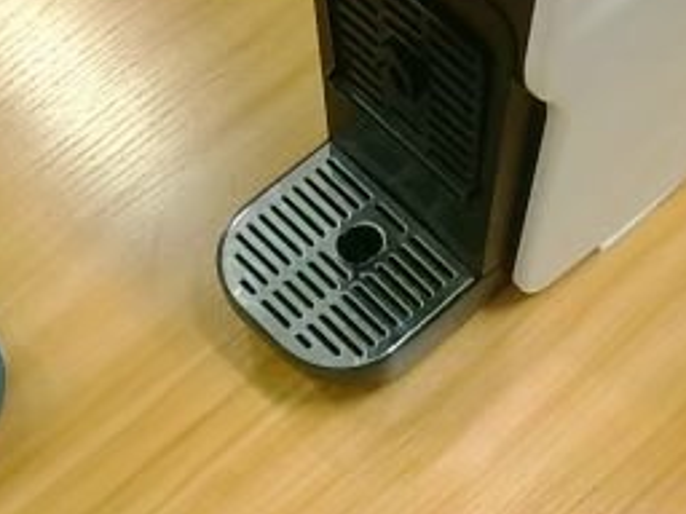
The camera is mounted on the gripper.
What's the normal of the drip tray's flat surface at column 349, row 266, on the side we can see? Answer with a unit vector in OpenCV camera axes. x=-0.03, y=-0.59, z=-0.80
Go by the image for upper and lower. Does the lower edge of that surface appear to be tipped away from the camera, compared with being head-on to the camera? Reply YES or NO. NO
